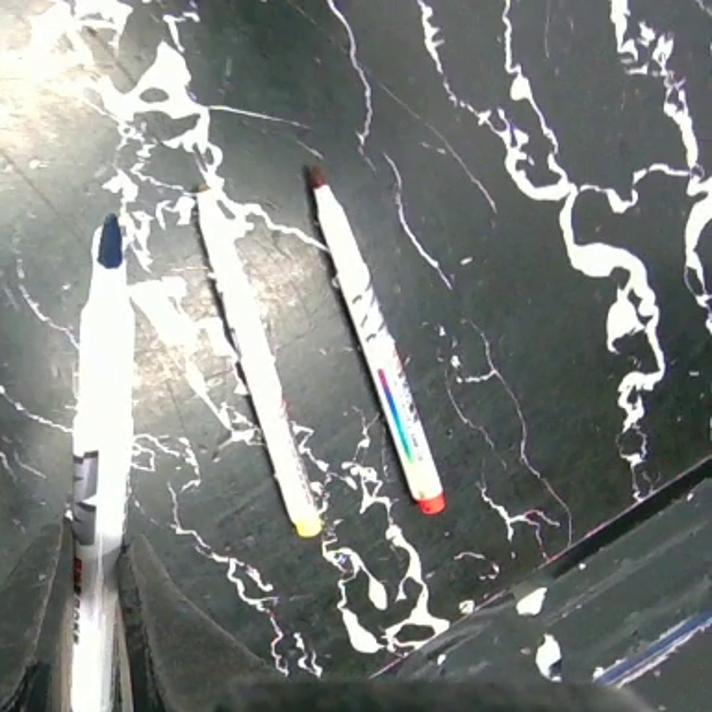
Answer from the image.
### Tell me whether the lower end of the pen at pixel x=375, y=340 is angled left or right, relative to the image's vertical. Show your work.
Ends: lower x=435, y=513; upper x=314, y=167
Result: Right

